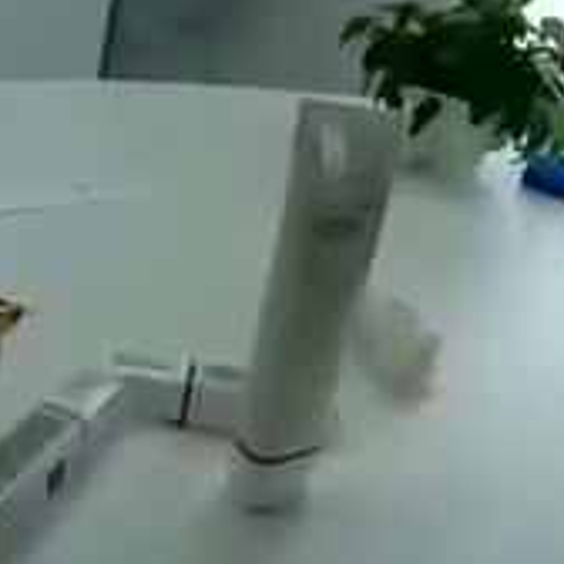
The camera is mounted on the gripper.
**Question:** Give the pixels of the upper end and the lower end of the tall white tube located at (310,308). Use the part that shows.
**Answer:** (360,104) and (257,510)

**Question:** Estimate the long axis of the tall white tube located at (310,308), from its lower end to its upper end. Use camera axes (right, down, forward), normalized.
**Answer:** [0.21, -0.91, -0.36]

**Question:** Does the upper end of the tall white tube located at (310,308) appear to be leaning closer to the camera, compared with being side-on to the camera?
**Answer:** Yes.

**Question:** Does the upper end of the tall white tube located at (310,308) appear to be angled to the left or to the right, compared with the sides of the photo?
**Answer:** Right.

